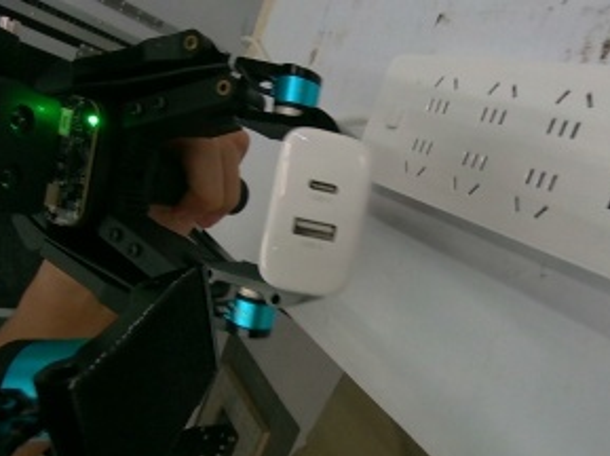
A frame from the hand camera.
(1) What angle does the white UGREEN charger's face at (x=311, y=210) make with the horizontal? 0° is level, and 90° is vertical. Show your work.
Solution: Normal (right, down, forward): [-0.08, 0.02, -1.00]
Up: [-0.81, -0.22, -0.54]
Result: 54 degrees
